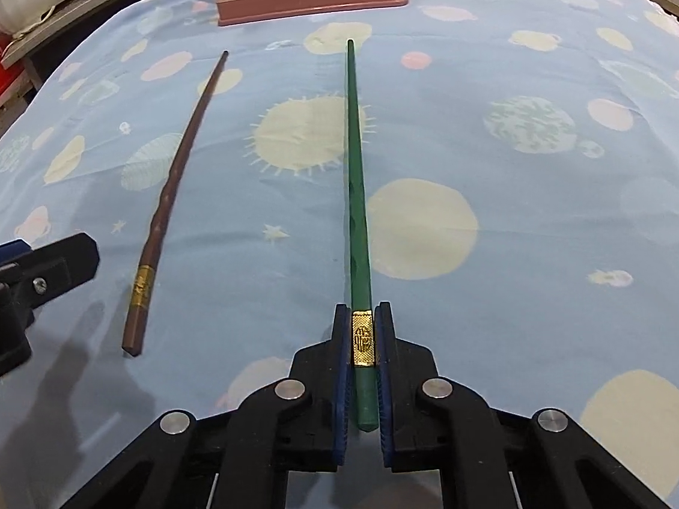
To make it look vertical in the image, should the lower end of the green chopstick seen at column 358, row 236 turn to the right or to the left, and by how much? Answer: turn it left by 3 deg
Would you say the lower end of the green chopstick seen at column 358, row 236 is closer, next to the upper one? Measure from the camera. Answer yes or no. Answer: yes
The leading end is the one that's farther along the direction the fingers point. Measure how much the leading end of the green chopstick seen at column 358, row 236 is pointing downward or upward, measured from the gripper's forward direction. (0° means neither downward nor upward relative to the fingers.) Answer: up by 36 deg
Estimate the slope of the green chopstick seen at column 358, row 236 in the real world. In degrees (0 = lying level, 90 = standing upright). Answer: 3 deg
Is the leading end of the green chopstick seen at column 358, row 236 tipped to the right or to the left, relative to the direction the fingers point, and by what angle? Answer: left by 3 deg
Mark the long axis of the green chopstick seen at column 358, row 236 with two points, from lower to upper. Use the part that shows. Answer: column 367, row 431 and column 350, row 40
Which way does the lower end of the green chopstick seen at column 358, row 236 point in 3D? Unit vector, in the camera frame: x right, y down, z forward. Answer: (0.01, 0.82, -0.57)
